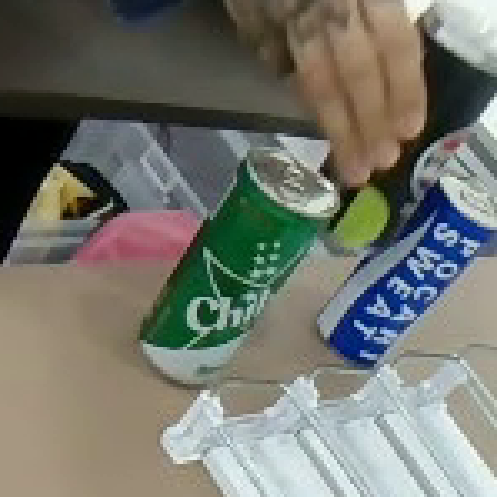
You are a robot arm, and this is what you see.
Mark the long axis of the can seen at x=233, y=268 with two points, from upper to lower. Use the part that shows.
x=305, y=164 and x=162, y=373
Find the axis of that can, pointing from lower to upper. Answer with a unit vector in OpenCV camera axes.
x=0.49, y=-0.72, z=-0.50
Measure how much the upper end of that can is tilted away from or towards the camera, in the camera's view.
Towards the camera by 32 degrees.
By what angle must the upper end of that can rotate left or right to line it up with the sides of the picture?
Turn it left by 34 degrees.
